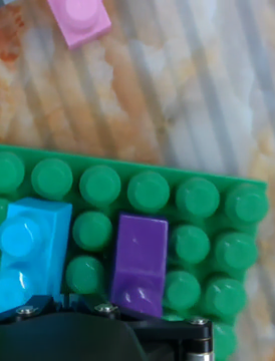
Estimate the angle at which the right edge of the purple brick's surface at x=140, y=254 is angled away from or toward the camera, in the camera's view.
Away by 9°
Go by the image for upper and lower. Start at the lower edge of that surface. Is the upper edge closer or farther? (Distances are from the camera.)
Farther
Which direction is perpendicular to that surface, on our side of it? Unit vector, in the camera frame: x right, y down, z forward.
[0.15, -0.33, -0.93]
